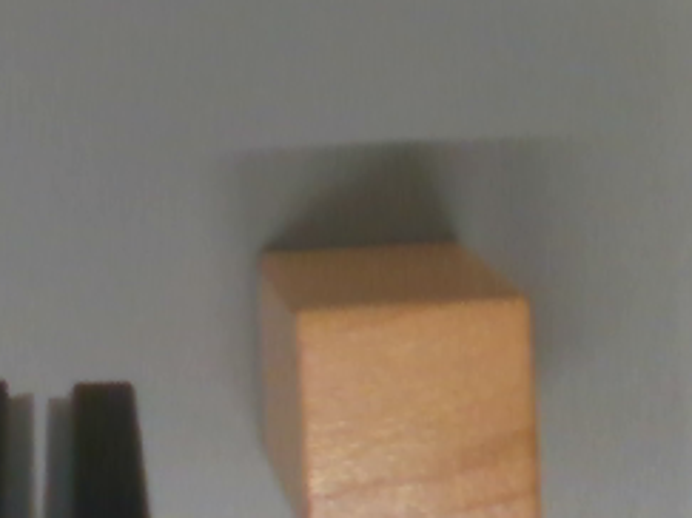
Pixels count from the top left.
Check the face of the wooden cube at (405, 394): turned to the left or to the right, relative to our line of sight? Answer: Right.
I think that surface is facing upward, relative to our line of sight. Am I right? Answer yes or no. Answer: No.
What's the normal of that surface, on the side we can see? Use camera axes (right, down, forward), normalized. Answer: x=0.23, y=0.25, z=-0.94
